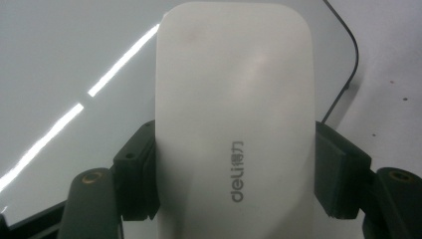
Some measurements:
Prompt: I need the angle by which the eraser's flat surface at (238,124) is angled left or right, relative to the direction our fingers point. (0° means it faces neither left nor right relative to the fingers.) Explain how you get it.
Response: Normal (right, down, forward): (0.00, 0.00, -1.00)
Fingers: (0.00, -0.30, 0.95)
Result: 0 degrees

